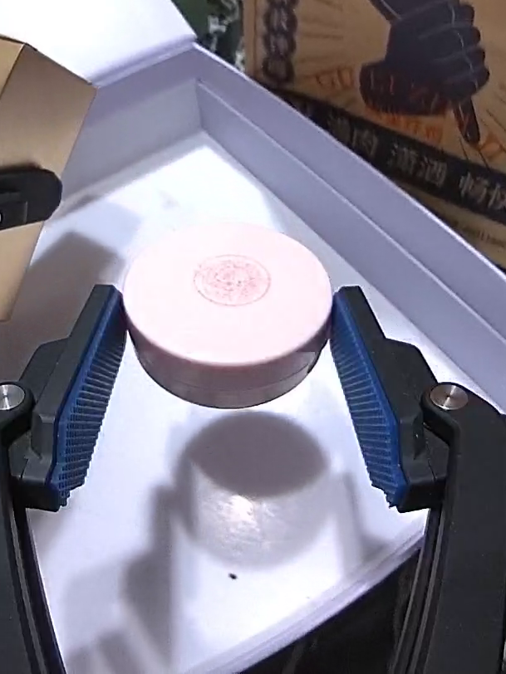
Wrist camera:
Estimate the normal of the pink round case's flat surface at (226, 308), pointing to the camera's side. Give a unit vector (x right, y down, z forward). x=0.03, y=-0.57, z=-0.82
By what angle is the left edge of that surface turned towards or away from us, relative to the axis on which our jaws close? 0°
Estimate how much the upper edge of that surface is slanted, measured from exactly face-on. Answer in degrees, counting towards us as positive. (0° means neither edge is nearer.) -38
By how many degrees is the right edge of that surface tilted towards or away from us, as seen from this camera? 0°
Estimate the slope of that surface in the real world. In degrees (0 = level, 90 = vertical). 9°
